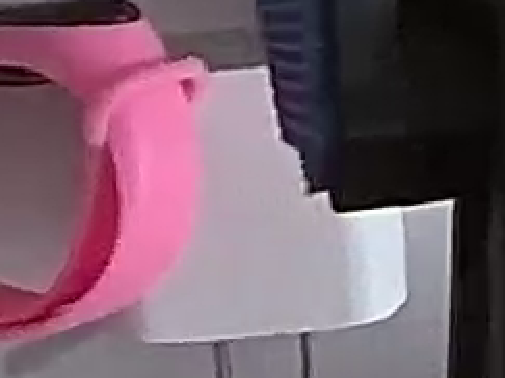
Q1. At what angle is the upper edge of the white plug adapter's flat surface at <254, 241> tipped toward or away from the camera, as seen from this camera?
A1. toward the camera by 24°

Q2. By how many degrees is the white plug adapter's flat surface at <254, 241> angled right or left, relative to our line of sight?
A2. 0°

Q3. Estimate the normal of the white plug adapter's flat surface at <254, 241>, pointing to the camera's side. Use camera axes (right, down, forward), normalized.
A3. (0.00, 0.36, -0.93)

